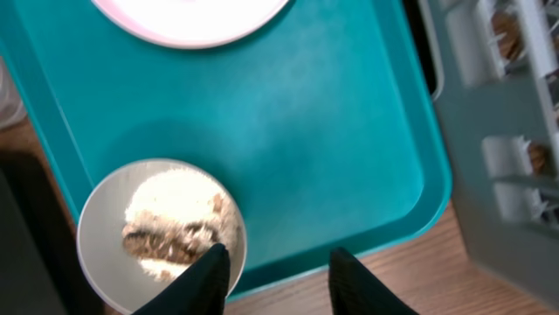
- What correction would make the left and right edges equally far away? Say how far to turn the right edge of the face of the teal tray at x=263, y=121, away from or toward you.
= turn it away from me by 4°
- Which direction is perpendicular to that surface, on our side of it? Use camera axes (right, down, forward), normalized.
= (-0.01, 0.09, -1.00)
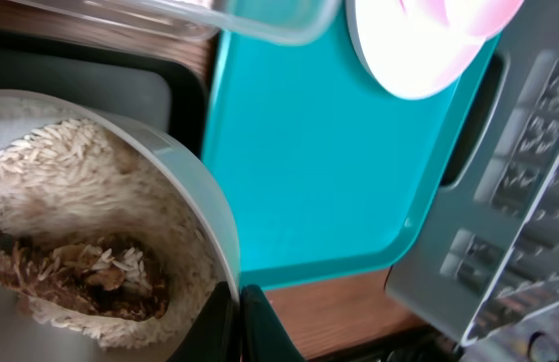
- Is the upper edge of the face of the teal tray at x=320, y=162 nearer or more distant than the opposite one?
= nearer
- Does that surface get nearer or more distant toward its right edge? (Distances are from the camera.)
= more distant
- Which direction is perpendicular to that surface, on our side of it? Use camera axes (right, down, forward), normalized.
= (0.55, 0.37, -0.75)
